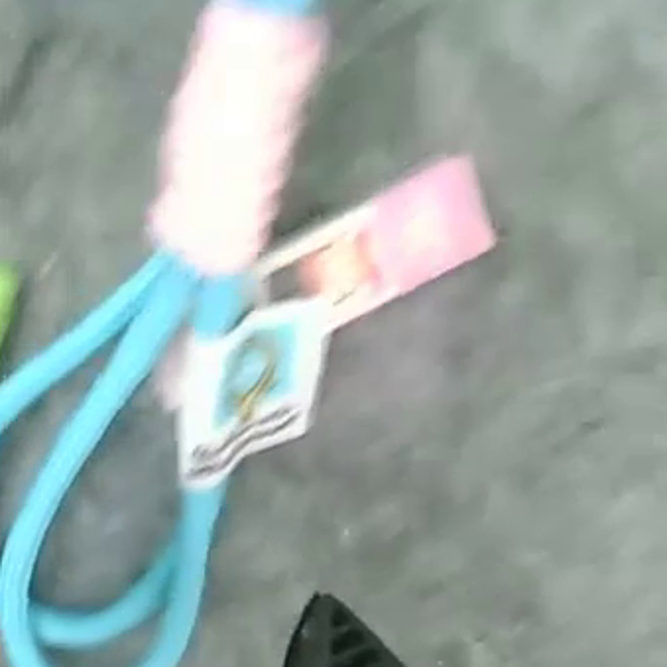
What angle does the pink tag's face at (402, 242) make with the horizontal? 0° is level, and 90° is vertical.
1 degree.
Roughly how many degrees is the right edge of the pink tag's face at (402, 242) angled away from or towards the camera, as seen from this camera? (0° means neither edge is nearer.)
Away by 22 degrees.
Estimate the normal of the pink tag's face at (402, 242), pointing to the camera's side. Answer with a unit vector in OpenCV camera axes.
(0.31, 0.05, -0.95)
